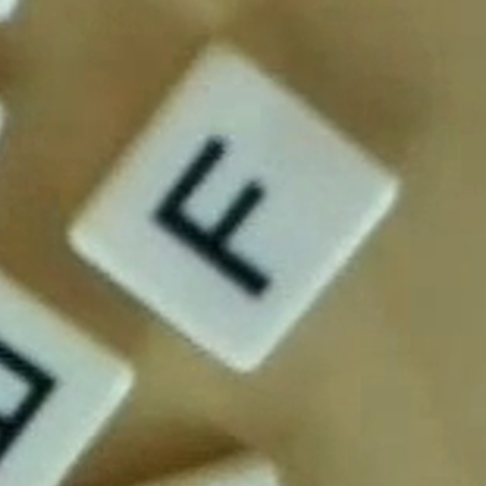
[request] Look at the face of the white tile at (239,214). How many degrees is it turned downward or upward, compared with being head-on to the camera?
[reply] 14 degrees down.
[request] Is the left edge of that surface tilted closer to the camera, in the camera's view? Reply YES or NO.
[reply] YES
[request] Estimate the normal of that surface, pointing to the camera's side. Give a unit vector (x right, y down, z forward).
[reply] (0.20, 0.24, -0.95)
